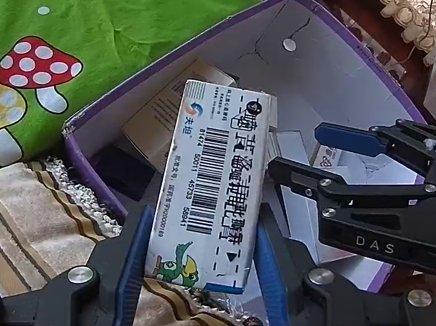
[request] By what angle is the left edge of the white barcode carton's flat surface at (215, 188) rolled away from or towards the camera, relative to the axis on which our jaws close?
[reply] 1 degree towards
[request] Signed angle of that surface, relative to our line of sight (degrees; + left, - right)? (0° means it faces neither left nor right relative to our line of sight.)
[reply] -5
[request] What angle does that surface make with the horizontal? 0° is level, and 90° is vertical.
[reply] 15 degrees
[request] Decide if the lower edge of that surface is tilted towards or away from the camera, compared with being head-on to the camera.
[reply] towards
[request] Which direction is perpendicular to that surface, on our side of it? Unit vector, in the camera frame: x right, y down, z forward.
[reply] [0.09, -0.33, -0.94]
